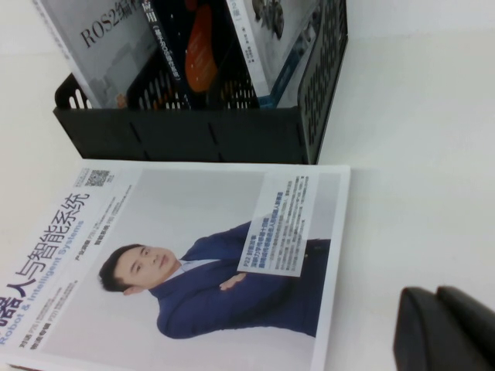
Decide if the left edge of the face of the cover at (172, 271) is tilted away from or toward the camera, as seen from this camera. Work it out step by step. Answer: Normal (right, down, forward): (-0.19, -0.68, -0.70)
Result: Away from the camera.
